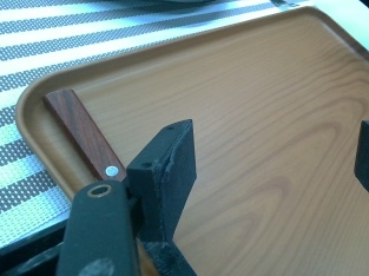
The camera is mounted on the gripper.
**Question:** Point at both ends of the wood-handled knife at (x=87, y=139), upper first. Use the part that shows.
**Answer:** (x=55, y=90) and (x=117, y=182)

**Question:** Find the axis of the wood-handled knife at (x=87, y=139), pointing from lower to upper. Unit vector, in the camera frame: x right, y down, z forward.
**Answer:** [-0.56, -0.76, 0.33]

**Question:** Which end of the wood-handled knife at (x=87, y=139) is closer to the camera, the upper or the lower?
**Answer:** lower

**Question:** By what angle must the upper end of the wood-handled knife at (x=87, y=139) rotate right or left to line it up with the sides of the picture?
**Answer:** turn it 34 degrees right

